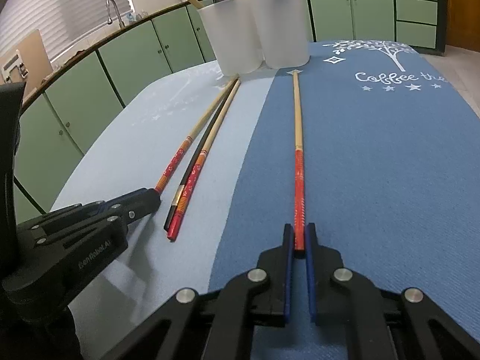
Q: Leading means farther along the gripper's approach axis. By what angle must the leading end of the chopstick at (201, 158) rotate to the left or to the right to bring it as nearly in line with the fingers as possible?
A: Turn it 1° to the left
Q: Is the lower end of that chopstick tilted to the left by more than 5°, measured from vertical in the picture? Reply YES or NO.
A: YES
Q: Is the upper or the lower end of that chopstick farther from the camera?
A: The upper end
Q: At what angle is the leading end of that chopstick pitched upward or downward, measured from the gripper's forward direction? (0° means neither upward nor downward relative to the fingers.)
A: 33° upward
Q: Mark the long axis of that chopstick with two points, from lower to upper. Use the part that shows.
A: (170, 240) and (241, 79)
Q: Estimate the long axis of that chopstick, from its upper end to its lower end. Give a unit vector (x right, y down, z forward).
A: [-0.19, 0.75, -0.63]
